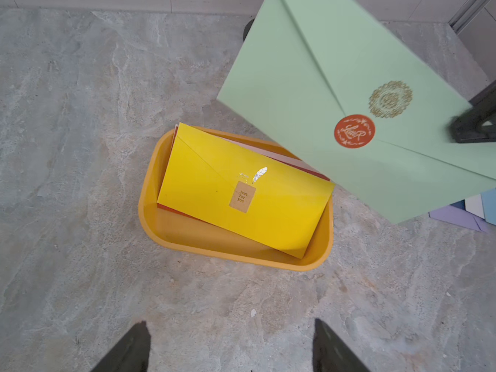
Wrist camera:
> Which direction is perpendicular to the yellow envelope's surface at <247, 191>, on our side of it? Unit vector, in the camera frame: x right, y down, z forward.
(0.01, 0.22, -0.97)
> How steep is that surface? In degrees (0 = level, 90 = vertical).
39°.
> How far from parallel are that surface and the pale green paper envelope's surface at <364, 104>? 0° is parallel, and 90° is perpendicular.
35°.
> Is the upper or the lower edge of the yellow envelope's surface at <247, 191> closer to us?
Upper.
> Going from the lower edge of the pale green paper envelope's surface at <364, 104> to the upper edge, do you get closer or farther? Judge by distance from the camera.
Closer.
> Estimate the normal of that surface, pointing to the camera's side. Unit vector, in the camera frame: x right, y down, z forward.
(-0.23, 0.69, -0.69)
